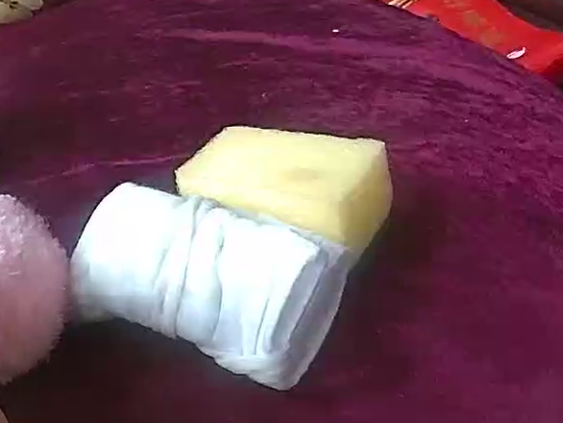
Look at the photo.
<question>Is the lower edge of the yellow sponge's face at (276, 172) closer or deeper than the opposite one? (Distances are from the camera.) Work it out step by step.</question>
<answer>Normal (right, down, forward): [-0.17, -0.80, -0.58]
Result: Closer</answer>
